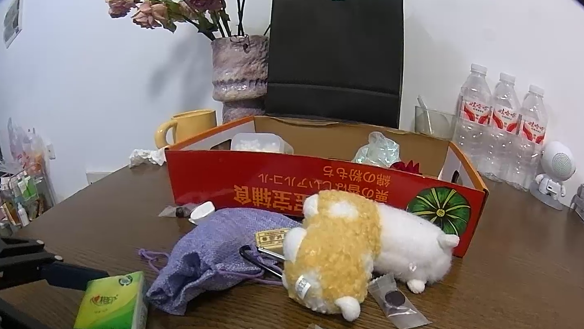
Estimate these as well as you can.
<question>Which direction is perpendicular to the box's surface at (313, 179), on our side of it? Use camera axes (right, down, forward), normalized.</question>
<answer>(-0.30, 0.30, -0.91)</answer>
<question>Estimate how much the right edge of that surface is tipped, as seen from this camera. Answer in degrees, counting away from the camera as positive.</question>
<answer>-15</answer>
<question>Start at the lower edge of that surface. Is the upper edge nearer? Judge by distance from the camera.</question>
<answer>yes</answer>
